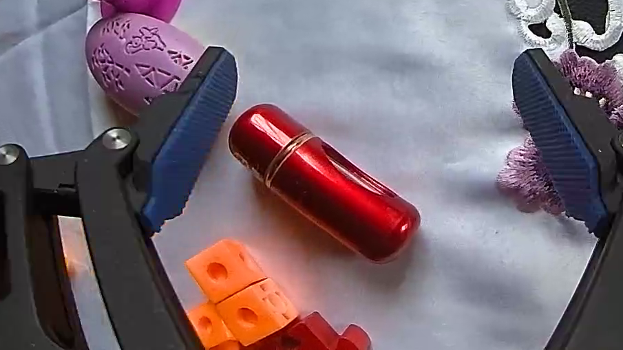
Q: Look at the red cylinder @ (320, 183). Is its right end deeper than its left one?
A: no
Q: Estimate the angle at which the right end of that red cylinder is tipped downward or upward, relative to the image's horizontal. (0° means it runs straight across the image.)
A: 38° down
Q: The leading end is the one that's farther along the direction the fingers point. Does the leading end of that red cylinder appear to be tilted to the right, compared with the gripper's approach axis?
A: no
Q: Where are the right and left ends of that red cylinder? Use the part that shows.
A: (406, 244) and (239, 115)
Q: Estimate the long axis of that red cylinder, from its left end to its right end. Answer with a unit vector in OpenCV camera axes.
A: x=0.76, y=0.63, z=-0.19
